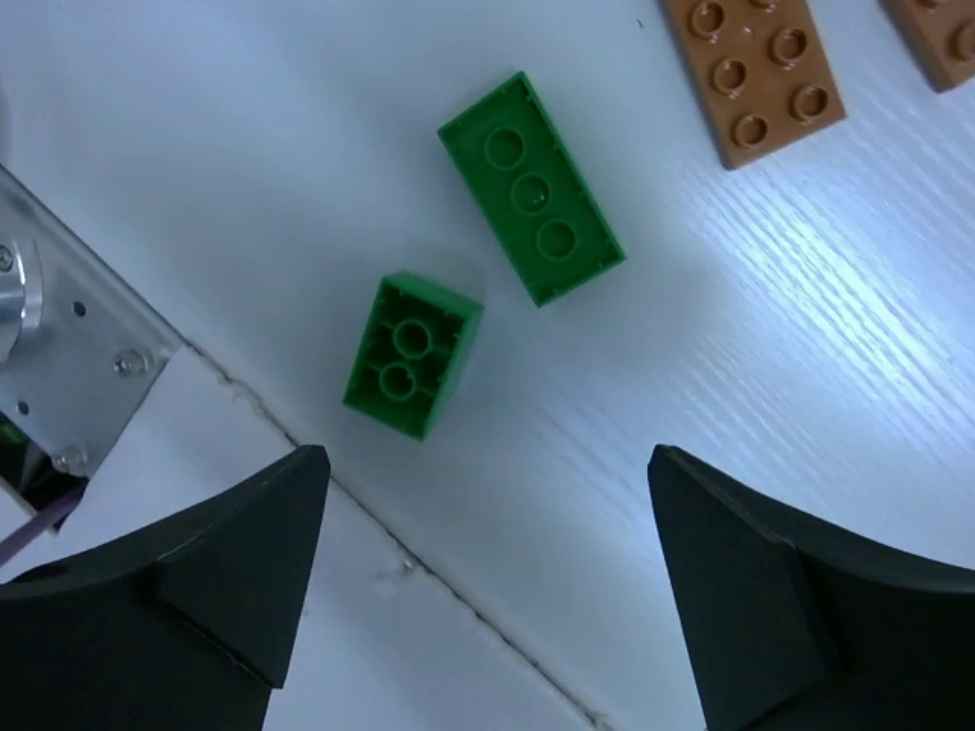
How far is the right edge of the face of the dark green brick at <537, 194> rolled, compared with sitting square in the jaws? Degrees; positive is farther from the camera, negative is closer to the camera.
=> -12
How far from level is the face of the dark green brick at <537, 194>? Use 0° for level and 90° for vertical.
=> 2 deg.
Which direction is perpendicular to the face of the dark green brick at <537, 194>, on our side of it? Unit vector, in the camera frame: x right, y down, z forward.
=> x=-0.22, y=0.24, z=-0.95
